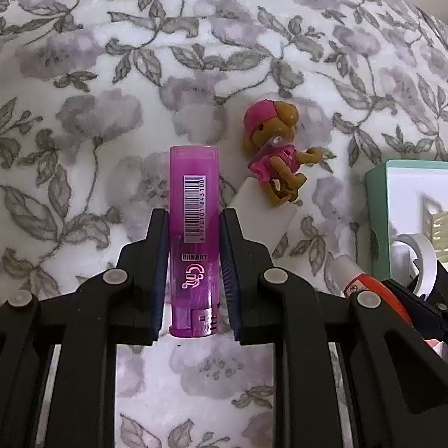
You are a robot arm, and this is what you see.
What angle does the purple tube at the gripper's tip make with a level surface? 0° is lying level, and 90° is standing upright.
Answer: 14°.
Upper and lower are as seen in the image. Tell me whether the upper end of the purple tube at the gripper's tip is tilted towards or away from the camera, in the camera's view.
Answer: Towards.
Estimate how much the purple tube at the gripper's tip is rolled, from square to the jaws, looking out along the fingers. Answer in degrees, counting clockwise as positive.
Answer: 0
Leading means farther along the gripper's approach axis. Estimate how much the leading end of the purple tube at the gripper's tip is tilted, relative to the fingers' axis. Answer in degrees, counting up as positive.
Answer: 65
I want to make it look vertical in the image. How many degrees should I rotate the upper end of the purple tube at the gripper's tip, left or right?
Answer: 0°.
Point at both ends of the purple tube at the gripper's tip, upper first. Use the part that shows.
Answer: (x=193, y=145) and (x=193, y=337)
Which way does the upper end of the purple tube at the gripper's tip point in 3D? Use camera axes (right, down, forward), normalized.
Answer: x=-0.01, y=-0.99, z=-0.11
